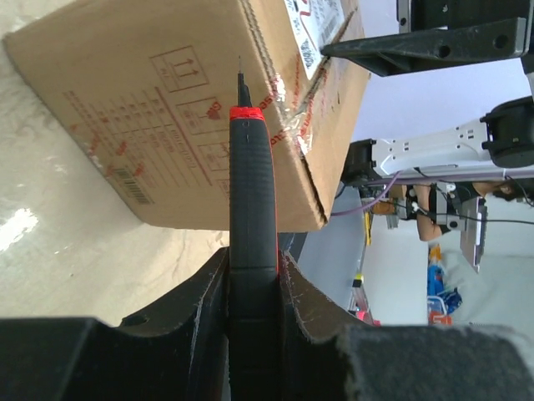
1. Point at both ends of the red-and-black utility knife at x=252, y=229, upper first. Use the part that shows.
x=248, y=70 and x=256, y=400
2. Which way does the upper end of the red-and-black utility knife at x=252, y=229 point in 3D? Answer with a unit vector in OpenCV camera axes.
[-0.03, -0.97, 0.24]
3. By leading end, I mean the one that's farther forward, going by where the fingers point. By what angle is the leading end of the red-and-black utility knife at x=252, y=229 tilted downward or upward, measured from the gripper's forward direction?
upward by 28 degrees
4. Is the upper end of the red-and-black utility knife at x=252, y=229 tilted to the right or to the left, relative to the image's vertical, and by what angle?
to the left by 1 degree
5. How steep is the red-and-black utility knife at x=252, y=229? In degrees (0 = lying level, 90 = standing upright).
6 degrees
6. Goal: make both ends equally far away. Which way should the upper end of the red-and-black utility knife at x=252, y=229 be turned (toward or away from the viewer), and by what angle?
turn it toward the viewer by 11 degrees
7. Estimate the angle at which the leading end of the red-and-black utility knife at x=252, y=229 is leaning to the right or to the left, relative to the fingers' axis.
to the left by 2 degrees
